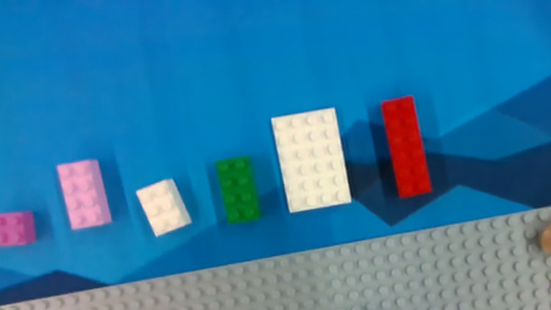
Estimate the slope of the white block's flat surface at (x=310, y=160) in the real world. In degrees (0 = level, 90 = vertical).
5°.
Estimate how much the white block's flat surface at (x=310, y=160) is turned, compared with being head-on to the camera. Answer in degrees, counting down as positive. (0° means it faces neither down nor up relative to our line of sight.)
4
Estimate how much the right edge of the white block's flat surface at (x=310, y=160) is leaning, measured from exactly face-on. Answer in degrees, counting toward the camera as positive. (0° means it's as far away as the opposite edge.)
4
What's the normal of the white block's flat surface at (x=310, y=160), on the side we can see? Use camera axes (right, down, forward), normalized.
[-0.13, 0.07, -0.99]
